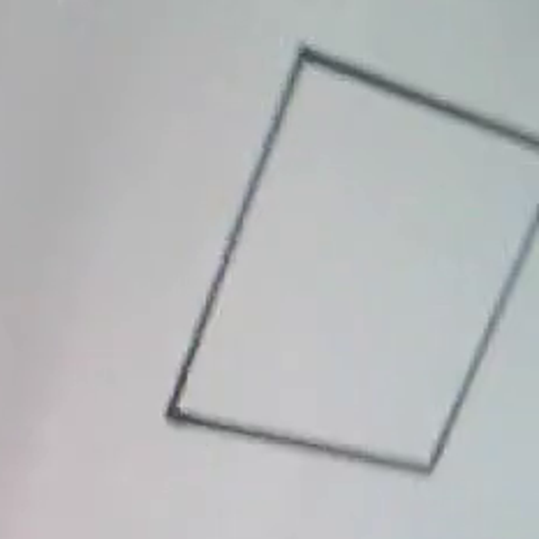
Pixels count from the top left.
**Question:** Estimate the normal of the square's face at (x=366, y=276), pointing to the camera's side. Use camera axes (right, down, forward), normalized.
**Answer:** [0.67, 0.13, -0.73]

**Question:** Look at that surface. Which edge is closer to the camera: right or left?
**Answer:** the left edge

